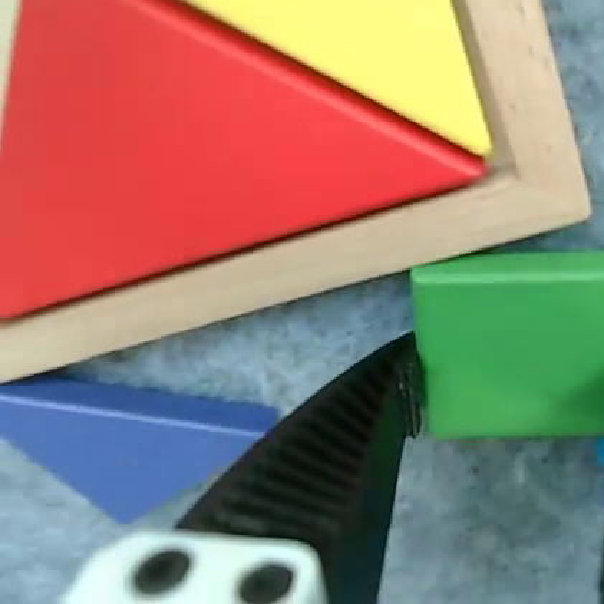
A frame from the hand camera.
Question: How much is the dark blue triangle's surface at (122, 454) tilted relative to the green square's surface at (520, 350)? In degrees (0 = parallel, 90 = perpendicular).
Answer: 1 degree.

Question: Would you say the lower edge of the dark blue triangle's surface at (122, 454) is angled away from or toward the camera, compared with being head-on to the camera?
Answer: Away.

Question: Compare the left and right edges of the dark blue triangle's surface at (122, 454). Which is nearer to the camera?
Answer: Right.

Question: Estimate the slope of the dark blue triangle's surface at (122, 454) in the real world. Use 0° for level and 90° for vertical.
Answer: 1 degree.

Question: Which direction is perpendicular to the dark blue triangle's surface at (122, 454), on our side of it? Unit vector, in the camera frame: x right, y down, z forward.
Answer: [-0.26, 0.50, -0.83]

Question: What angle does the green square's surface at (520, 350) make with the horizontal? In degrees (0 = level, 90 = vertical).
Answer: 1 degree.

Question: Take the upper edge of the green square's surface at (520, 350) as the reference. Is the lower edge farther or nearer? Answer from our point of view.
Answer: Farther.

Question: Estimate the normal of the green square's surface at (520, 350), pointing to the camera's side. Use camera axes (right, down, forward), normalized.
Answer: [-0.27, 0.48, -0.84]

